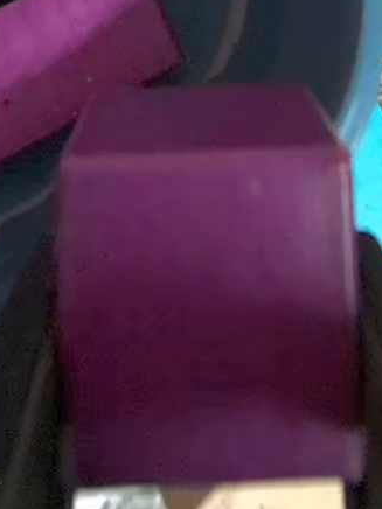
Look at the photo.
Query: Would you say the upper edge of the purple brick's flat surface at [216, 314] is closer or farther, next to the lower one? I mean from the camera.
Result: Closer.
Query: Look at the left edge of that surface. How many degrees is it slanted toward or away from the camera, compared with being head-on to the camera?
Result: Toward the camera by 2 deg.
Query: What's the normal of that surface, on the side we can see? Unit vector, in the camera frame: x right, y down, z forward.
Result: (0.00, 0.43, -0.90)
